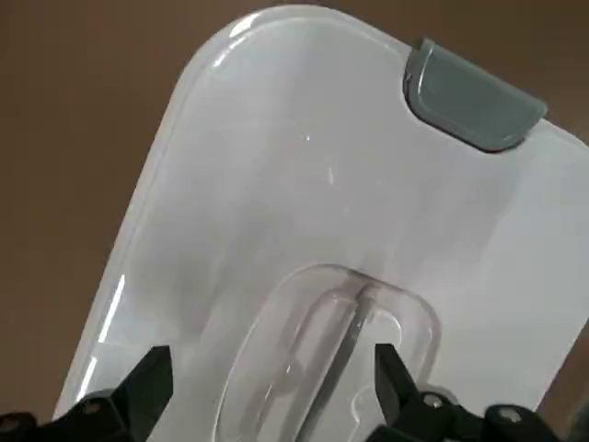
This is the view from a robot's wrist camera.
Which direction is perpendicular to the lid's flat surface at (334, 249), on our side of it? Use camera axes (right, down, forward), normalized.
[0.10, 0.19, -0.98]
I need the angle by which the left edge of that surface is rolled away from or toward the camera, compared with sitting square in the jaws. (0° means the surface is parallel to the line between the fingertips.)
toward the camera by 6 degrees
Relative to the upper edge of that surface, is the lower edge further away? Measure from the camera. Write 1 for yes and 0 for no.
1
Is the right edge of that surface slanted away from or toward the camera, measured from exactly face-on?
away from the camera
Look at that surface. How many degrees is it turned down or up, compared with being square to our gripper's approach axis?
down by 5 degrees
